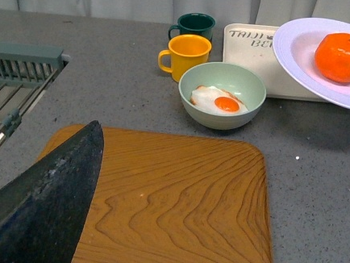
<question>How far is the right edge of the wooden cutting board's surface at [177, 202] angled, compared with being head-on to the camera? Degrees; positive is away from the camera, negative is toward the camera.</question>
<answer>0</answer>
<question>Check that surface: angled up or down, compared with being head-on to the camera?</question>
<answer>Up</answer>
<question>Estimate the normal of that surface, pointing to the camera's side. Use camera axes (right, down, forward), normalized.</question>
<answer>[0.00, -0.71, -0.70]</answer>
